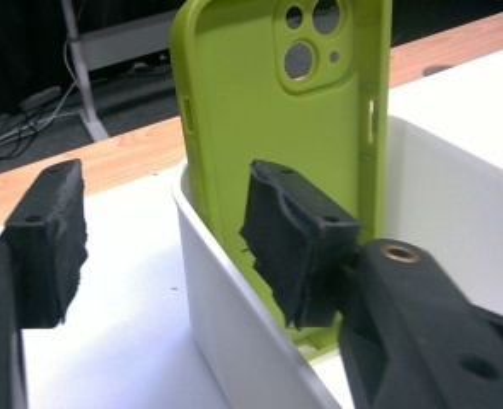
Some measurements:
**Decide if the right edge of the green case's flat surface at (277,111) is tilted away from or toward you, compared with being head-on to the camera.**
away from me

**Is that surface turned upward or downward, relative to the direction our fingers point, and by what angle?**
0°

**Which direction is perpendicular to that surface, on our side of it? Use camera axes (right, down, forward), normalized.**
x=0.53, y=0.29, z=-0.79

